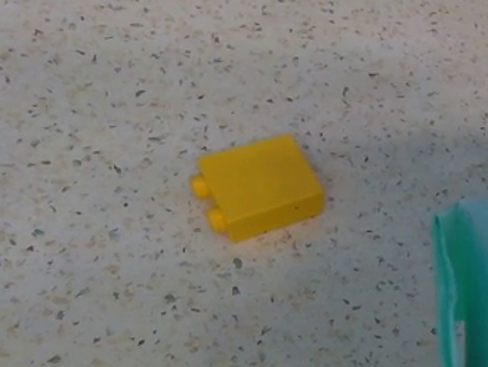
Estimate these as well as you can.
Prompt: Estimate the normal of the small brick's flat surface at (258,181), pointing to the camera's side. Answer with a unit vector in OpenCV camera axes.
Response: (-0.06, -0.57, -0.82)

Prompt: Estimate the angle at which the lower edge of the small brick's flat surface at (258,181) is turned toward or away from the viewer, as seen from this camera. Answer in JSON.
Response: {"direction": "toward", "degrees": 35}

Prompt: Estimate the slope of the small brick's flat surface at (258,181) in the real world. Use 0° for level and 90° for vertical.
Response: 2 deg.

